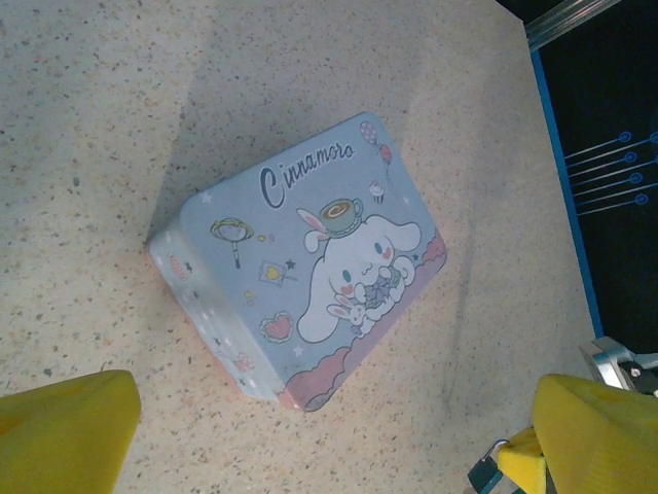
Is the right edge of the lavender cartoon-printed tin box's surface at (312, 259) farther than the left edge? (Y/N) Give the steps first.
Normal (right, down, forward): [0.61, -0.20, -0.77]
Result: Y

